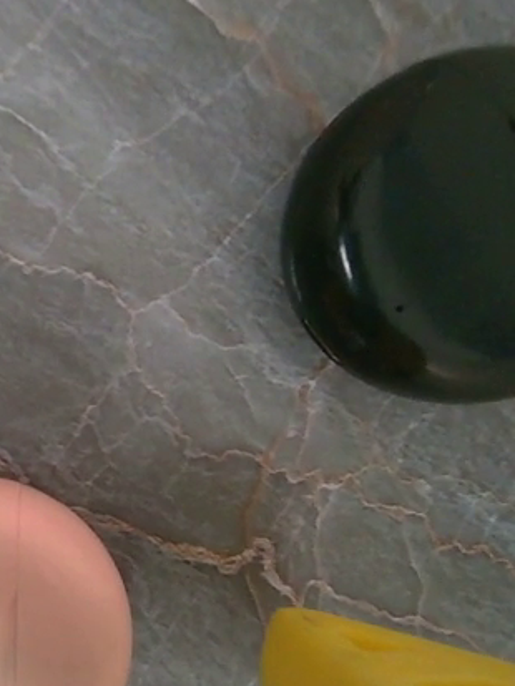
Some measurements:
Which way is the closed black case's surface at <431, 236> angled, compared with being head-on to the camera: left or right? right
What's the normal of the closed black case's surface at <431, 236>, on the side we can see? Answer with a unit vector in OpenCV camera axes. x=0.32, y=-0.01, z=-0.95
